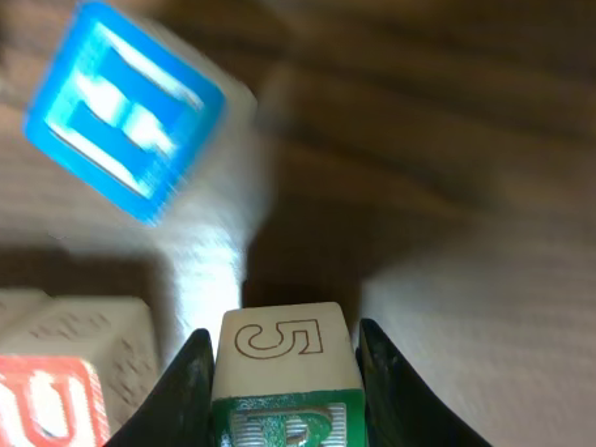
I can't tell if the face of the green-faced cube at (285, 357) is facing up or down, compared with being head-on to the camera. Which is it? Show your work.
Normal (right, down, forward): (-0.05, -0.93, -0.36)
Result: Up.
